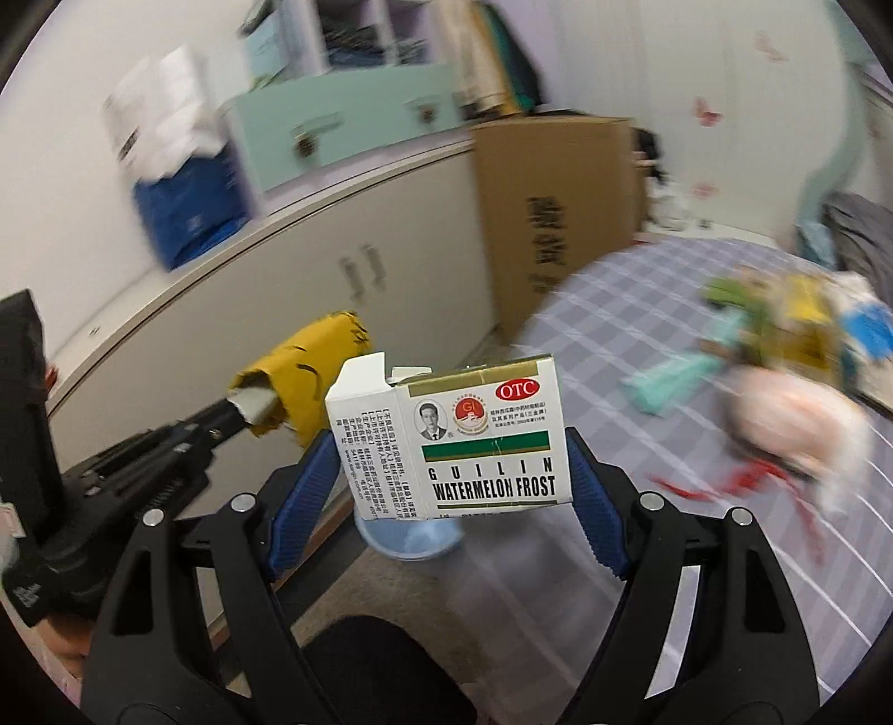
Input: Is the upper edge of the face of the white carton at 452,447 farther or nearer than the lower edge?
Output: Nearer
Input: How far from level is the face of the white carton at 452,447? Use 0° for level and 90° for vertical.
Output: 56°
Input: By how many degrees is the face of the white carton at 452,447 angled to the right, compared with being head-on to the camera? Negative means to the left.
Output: -13
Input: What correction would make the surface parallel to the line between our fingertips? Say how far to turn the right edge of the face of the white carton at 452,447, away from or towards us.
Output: Turn it 13° away from us
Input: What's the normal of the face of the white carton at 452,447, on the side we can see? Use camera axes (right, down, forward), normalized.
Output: (-0.23, 0.13, -0.96)
